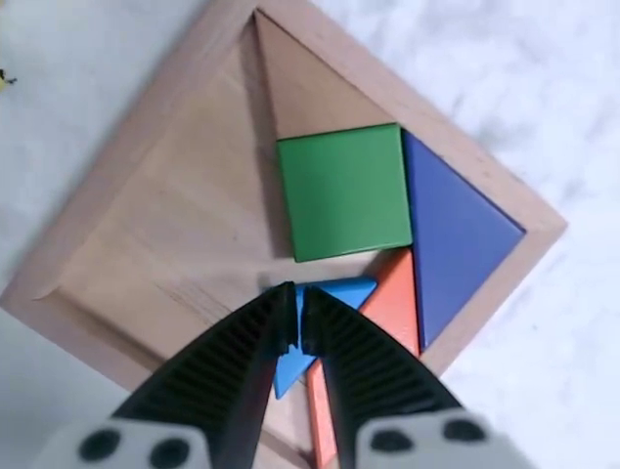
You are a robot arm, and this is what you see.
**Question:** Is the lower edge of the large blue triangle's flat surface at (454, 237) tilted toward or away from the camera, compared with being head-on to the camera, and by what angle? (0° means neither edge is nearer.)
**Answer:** 11 deg away

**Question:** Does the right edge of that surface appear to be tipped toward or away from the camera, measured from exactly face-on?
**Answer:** away

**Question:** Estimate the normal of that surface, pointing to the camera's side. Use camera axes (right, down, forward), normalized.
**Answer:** x=0.08, y=0.16, z=-0.98

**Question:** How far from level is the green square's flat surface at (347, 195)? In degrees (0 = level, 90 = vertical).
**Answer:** 1 deg

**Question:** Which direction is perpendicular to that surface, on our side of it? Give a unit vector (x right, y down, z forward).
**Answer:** x=0.06, y=0.16, z=-0.99

